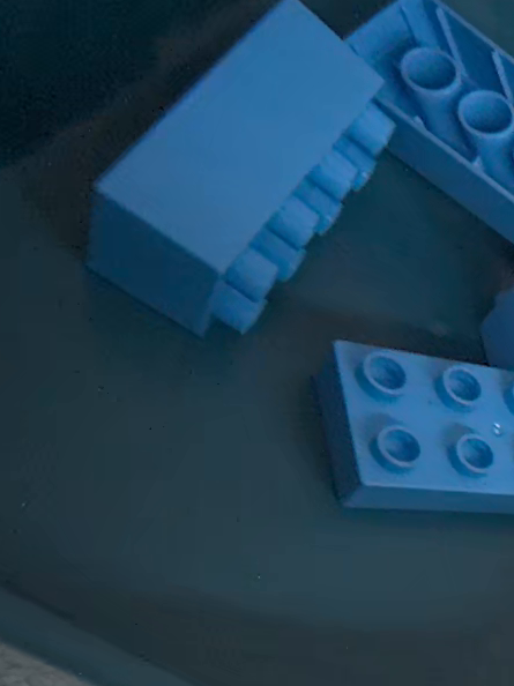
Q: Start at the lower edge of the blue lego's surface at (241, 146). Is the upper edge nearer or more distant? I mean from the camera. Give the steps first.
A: Normal (right, down, forward): [0.19, -0.38, -0.90]
Result: more distant
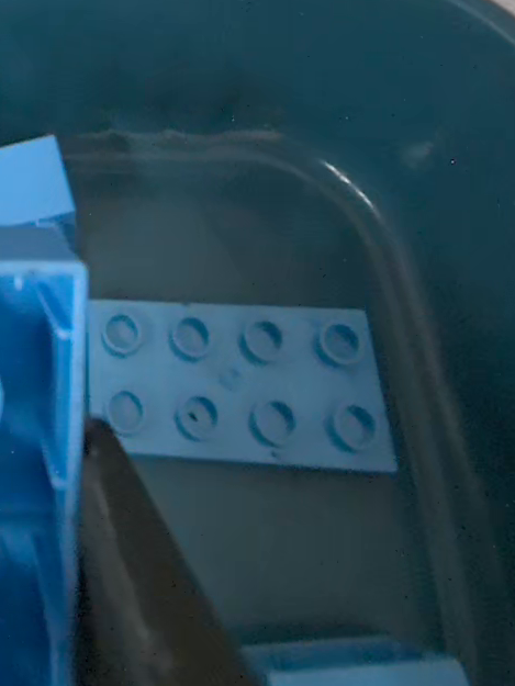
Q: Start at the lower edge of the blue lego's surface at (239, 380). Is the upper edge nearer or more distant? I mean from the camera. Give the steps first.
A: Normal (right, down, forward): [0.21, -0.19, -0.96]
Result: more distant
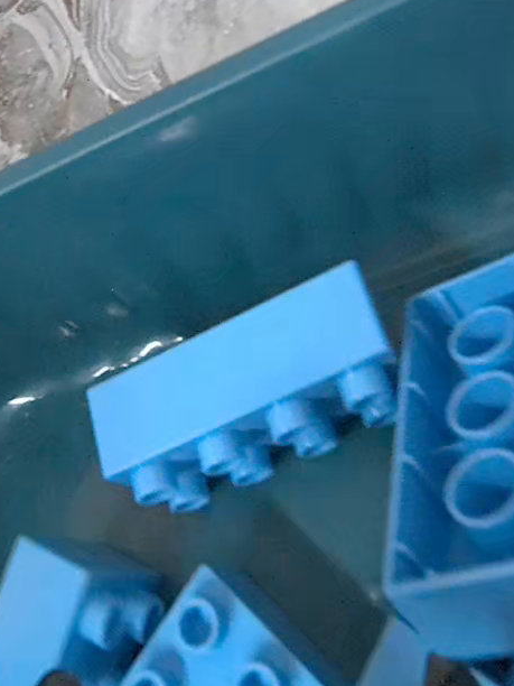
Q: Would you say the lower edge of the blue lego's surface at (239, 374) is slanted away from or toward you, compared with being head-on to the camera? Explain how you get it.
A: Normal (right, down, forward): [-0.38, -0.26, -0.89]
Result: toward
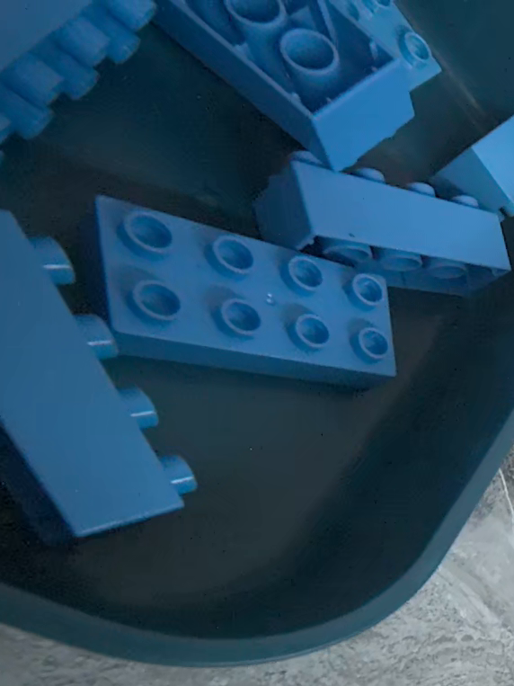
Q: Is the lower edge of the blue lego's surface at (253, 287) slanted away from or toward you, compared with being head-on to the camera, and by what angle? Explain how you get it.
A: Normal (right, down, forward): [0.30, -0.31, -0.90]
Result: toward by 22 degrees
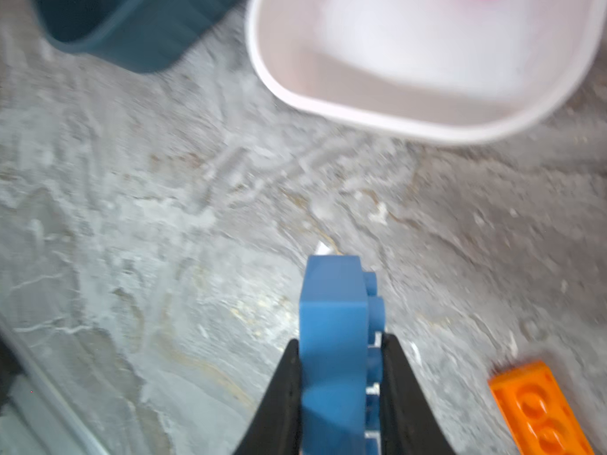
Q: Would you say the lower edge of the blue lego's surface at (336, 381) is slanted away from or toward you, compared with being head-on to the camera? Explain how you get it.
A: Normal (right, down, forward): [-0.13, 0.15, -0.98]
Result: away
